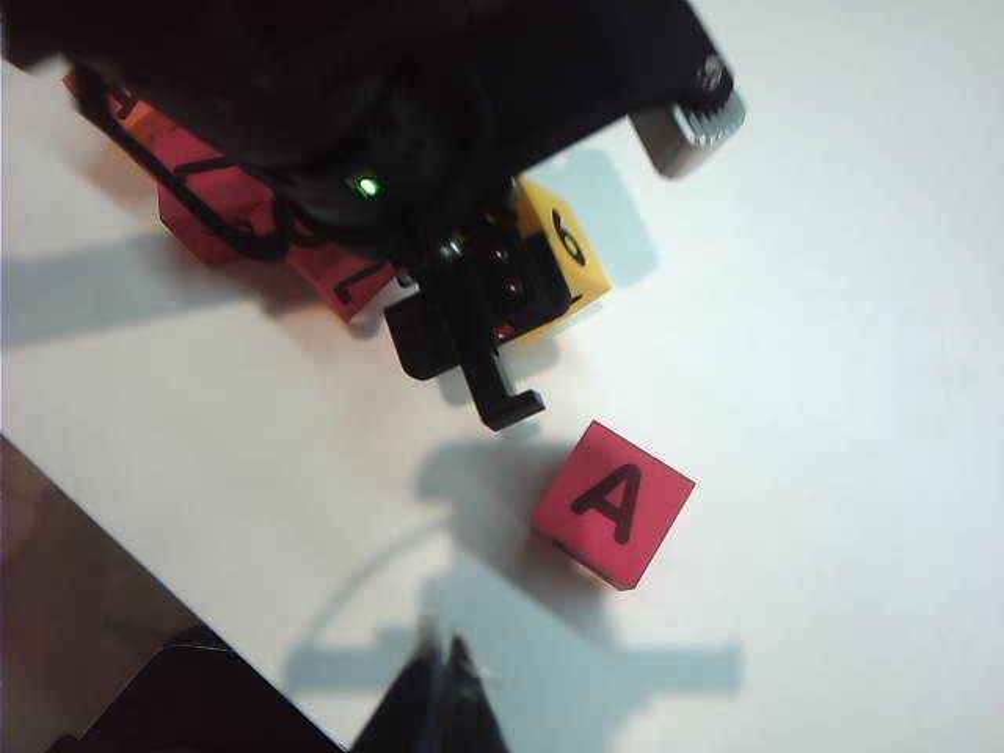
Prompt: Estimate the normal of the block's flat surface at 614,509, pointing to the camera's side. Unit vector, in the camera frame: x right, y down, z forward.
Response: x=-0.03, y=-0.30, z=-0.95

